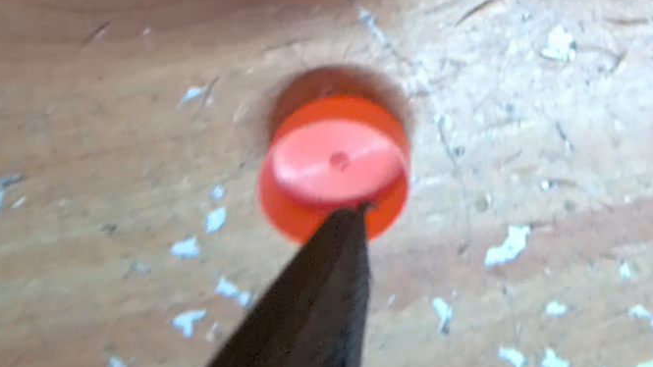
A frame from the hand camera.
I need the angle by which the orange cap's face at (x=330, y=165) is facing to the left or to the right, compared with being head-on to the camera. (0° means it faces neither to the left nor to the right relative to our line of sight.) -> 8 deg left.
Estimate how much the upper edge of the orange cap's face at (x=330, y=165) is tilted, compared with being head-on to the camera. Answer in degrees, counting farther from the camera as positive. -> -45
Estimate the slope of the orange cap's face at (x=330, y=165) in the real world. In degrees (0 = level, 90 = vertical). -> 5 deg.
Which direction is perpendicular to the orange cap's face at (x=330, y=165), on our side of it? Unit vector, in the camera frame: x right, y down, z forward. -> (-0.10, 0.72, -0.69)
